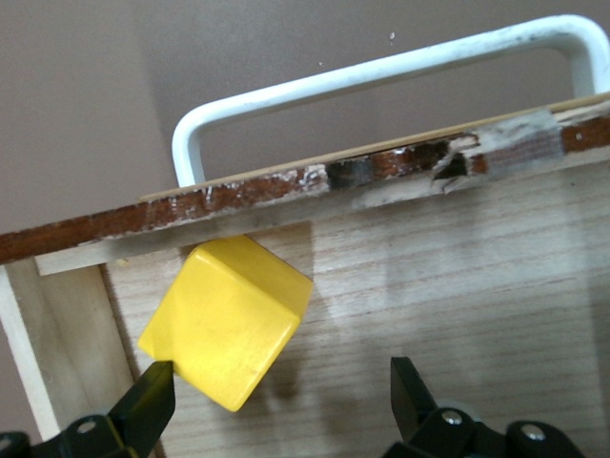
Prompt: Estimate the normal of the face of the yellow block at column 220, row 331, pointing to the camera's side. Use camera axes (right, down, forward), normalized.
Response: (-0.13, 0.11, -0.99)

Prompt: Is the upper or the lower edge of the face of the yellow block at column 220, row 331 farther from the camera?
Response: the lower edge

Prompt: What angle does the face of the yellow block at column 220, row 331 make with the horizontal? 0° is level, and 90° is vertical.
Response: 4°

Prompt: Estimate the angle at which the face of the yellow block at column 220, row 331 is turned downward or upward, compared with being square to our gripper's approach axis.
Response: 0°

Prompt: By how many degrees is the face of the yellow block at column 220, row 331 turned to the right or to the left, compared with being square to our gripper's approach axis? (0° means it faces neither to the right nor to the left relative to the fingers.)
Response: to the left by 8°

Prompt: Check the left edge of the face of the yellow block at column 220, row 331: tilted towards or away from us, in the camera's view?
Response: away from us

